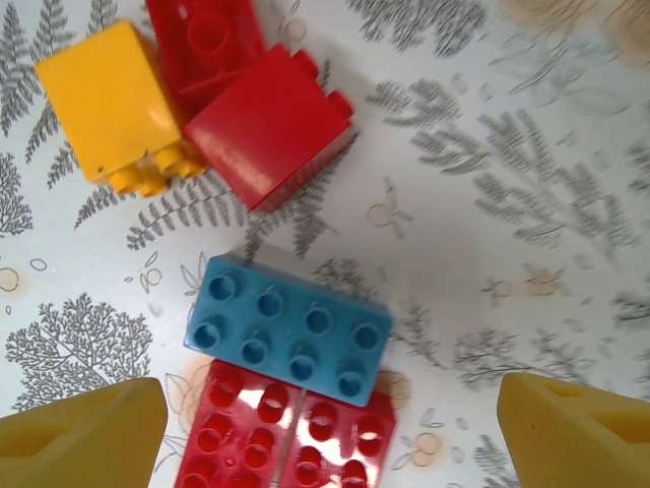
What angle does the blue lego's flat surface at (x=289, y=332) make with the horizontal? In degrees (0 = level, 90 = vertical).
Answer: 0°
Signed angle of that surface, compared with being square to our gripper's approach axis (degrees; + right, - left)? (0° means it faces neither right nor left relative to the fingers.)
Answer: -2
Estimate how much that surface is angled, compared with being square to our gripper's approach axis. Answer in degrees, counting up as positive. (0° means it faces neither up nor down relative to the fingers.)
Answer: 22
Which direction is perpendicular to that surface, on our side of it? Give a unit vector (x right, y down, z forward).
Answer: [-0.04, 0.05, -1.00]
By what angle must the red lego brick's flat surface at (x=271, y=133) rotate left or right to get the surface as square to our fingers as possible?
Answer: Turn it 2° right
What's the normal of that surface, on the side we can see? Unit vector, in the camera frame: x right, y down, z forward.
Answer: [-0.04, 0.06, -1.00]
